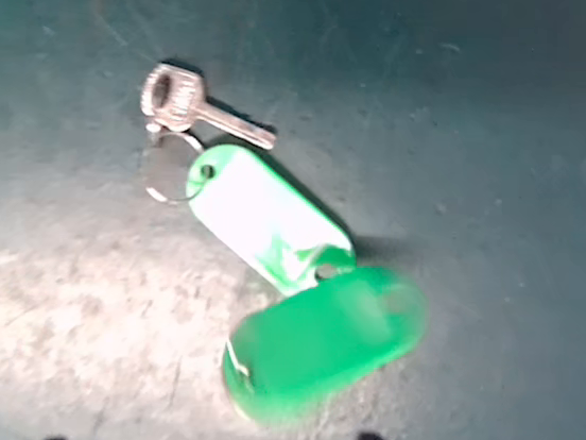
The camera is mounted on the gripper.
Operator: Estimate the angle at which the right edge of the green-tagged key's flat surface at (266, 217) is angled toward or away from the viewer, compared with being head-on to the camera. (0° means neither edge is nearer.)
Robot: 6° toward.
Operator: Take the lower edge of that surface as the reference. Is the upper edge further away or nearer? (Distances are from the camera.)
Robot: Nearer.
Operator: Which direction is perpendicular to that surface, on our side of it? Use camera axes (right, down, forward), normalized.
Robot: x=-0.06, y=0.27, z=-0.96
